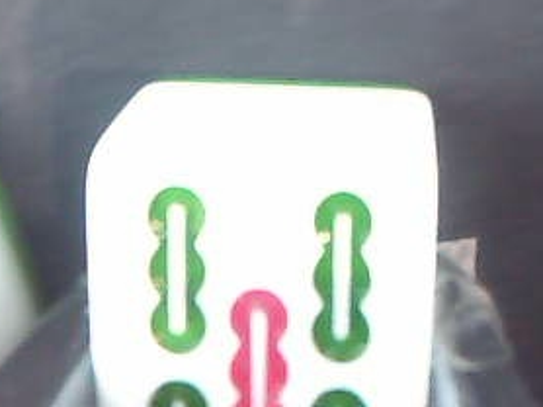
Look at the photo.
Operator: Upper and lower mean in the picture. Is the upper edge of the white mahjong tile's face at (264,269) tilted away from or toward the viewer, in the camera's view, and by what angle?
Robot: toward the viewer by 27 degrees
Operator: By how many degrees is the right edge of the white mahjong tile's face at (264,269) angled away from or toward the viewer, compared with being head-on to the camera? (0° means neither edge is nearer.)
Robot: toward the viewer by 4 degrees
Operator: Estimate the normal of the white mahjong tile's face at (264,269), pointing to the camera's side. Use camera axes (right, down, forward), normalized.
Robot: [-0.06, 0.39, -0.92]
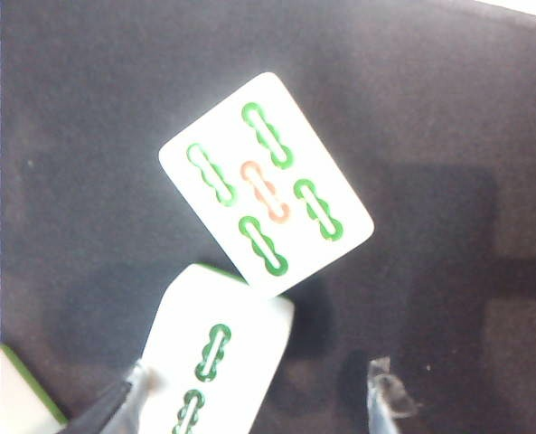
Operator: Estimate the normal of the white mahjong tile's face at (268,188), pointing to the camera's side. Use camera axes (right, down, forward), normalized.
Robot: [-0.14, 0.22, -0.97]
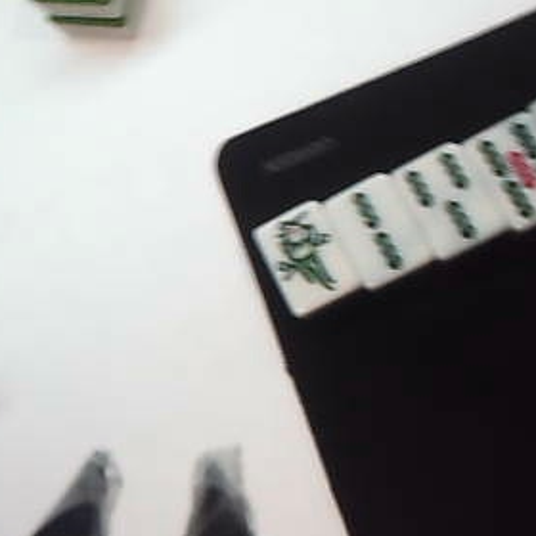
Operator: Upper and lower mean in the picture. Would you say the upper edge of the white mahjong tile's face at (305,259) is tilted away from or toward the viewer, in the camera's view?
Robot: away from the viewer
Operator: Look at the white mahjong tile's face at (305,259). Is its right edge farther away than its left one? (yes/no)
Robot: no
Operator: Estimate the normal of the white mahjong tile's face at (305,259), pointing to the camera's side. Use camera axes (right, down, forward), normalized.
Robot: [-0.21, -0.14, -0.97]
